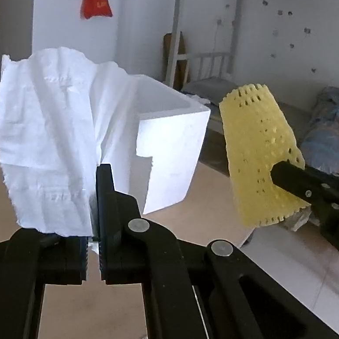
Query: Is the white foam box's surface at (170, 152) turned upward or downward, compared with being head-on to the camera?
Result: Down.
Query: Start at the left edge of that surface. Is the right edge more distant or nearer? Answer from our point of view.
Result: More distant.
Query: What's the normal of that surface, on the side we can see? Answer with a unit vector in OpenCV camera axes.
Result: [0.60, 0.55, -0.59]
